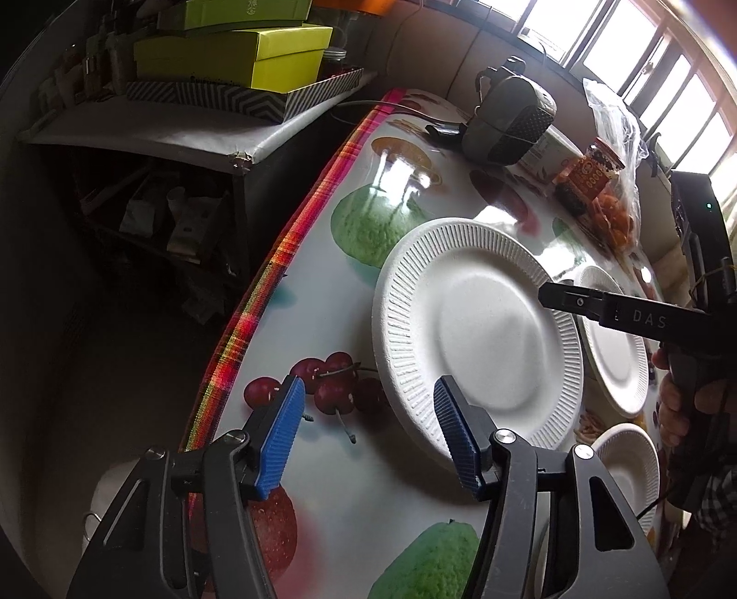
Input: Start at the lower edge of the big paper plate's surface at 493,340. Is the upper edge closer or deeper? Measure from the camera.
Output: deeper
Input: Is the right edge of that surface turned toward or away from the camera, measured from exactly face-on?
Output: away from the camera
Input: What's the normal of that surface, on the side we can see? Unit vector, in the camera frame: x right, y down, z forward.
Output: (0.26, -0.41, -0.87)
